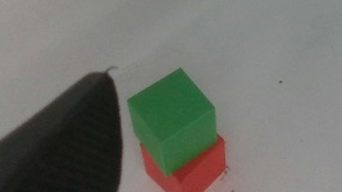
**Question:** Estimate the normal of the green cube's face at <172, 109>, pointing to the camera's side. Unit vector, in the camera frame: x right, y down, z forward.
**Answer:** x=-0.07, y=-0.56, z=-0.82

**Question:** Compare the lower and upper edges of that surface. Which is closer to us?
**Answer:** The lower edge

